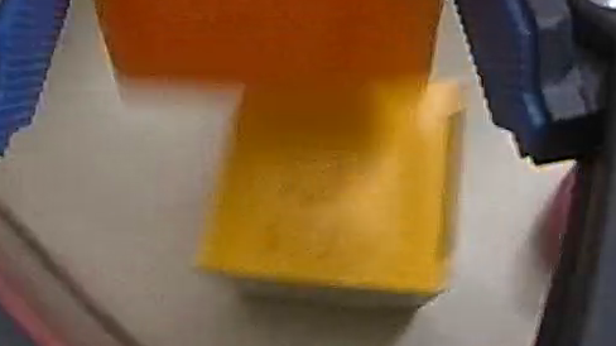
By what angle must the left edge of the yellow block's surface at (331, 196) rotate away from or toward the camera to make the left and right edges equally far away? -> Turn it 3° toward the camera.
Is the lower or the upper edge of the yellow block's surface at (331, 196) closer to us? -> The lower edge.
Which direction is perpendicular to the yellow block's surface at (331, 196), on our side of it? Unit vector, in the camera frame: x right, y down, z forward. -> [-0.08, -0.19, -0.98]
